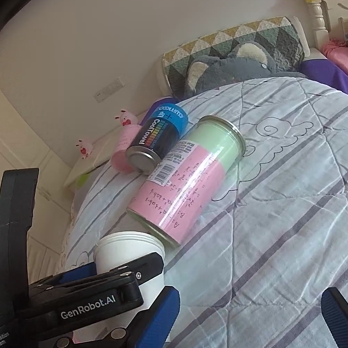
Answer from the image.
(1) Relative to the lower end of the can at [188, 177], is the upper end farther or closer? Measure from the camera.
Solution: farther
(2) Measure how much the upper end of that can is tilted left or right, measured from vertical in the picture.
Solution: 38° right
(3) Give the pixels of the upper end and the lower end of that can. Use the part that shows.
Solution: [232, 124] and [148, 233]
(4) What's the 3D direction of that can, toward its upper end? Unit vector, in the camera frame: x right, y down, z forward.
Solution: x=0.59, y=-0.74, z=0.34
